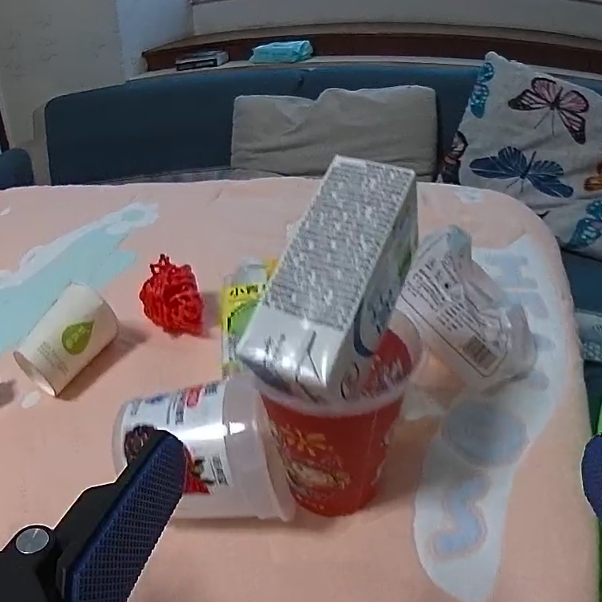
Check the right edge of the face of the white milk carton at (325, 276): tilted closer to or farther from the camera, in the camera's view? closer to the camera
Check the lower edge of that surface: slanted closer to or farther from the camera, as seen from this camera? closer to the camera
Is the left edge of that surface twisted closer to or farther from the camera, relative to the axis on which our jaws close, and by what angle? 5° farther from the camera
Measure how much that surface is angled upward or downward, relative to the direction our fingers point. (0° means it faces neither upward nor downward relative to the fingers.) 40° upward
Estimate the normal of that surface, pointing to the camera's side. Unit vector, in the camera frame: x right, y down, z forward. (-0.24, -0.42, -0.88)
